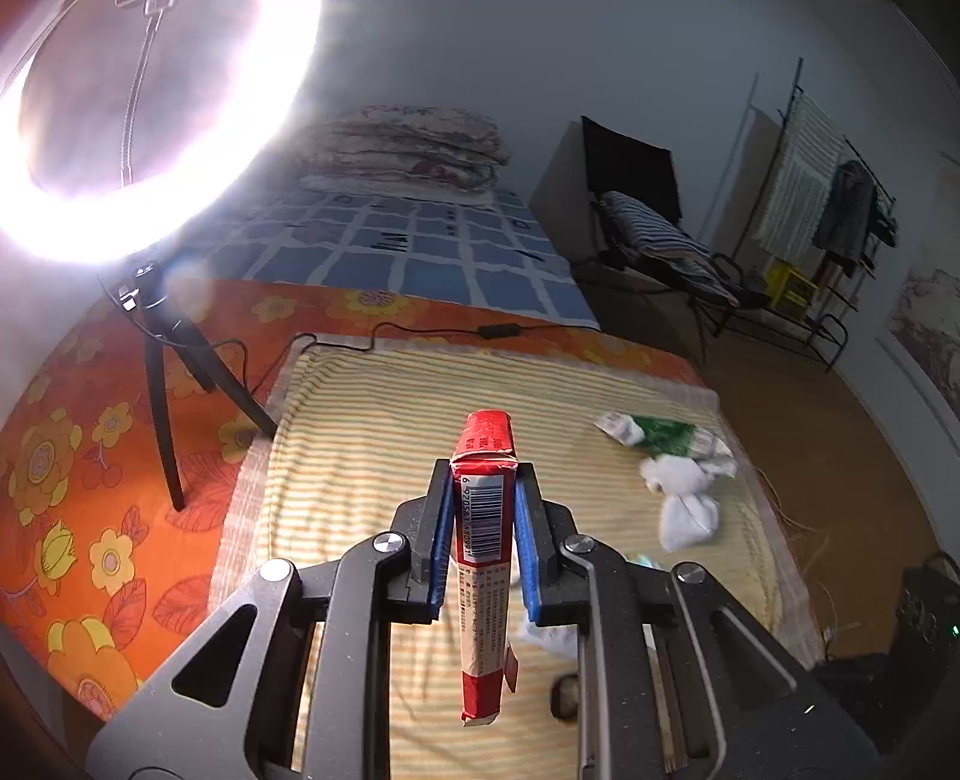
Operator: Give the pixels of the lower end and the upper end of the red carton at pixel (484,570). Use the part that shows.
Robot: (482,725) and (485,410)
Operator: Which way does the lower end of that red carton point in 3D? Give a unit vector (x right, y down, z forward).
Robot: [-0.01, 0.99, 0.13]
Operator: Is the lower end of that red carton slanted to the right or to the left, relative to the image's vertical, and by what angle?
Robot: 1 degree left
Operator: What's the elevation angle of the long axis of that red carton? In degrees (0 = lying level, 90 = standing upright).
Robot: 52 degrees
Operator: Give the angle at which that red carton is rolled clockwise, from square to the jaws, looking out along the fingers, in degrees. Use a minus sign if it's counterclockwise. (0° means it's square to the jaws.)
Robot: 0
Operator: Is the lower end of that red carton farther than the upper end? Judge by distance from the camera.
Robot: yes
